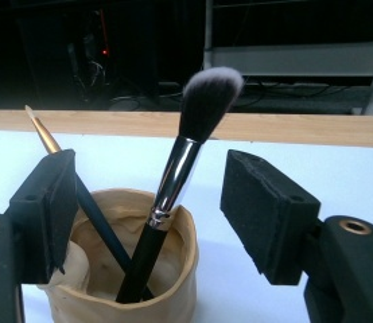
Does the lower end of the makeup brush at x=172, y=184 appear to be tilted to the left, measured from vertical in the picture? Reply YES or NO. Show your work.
Ends: lower x=125, y=305; upper x=218, y=64
Result: YES

